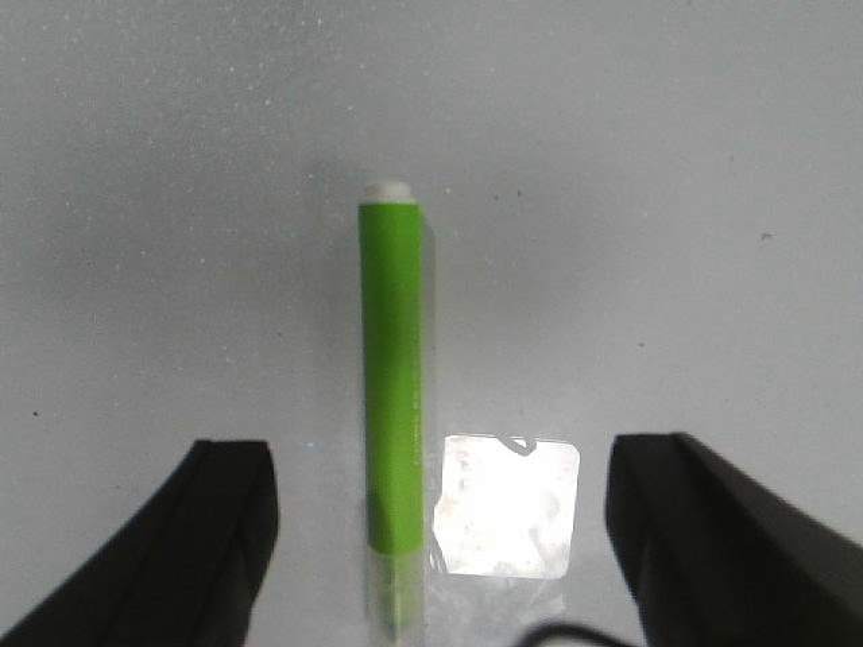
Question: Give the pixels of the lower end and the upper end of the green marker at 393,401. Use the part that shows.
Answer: 397,645 and 390,182

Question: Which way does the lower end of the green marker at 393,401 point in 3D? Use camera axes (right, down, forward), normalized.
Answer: [0.01, 0.98, 0.19]

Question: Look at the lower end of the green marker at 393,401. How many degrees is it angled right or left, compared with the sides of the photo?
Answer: right by 1 degree

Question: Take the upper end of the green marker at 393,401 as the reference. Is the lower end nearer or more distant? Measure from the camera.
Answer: more distant

